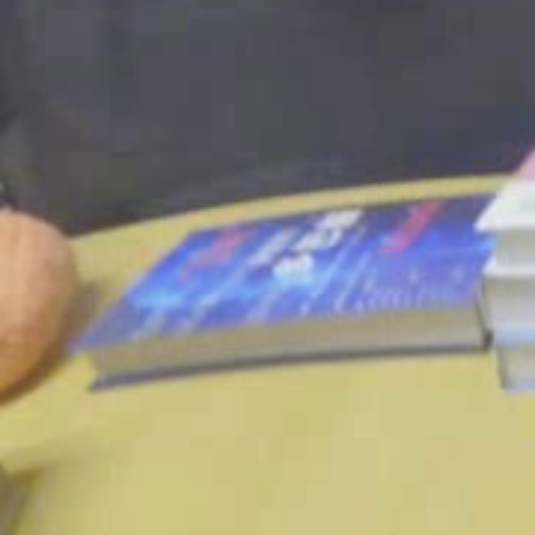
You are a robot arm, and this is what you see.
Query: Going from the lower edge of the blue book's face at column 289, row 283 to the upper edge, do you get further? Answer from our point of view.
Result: yep
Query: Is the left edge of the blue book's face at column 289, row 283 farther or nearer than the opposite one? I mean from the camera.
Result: farther
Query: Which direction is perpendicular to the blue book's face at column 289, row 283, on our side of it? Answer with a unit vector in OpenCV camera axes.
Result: [-0.28, -0.87, -0.40]
